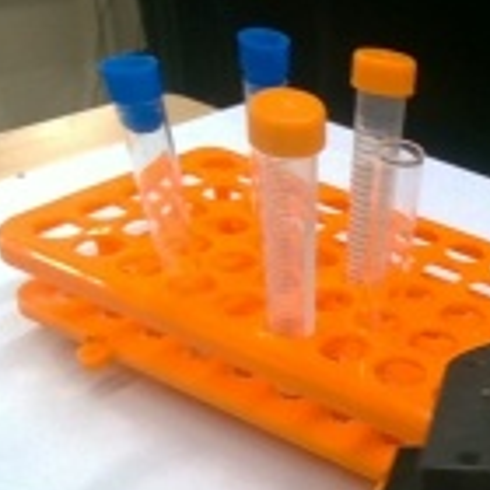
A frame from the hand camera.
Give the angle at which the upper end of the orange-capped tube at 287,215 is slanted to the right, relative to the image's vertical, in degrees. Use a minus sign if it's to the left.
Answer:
-3
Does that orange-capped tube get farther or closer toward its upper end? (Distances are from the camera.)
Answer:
closer
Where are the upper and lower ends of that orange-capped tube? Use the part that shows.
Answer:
280,88 and 293,334
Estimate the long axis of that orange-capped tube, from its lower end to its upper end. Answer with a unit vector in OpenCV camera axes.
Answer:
x=-0.06, y=-0.79, z=-0.61
